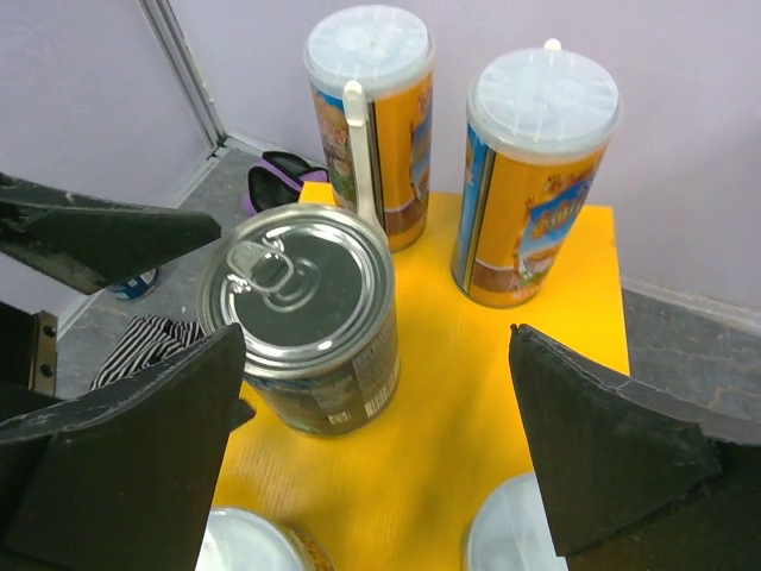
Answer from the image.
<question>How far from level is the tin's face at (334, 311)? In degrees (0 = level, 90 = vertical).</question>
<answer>3 deg.</answer>
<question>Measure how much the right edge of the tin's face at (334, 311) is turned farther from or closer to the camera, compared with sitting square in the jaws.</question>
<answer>5 deg closer to the camera.</answer>
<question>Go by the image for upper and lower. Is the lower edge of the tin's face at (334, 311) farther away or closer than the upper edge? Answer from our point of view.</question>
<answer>Closer.</answer>
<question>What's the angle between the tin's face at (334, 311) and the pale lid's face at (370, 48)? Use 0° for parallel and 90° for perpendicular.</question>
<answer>2 deg.</answer>
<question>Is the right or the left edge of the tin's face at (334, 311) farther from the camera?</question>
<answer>The left edge.</answer>
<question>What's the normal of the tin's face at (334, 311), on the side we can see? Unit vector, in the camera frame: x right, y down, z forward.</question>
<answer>(-0.07, -0.47, -0.88)</answer>
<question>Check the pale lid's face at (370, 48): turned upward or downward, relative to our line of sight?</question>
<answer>Upward.</answer>
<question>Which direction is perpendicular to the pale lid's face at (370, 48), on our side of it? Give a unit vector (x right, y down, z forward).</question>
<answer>(-0.05, -0.49, -0.87)</answer>
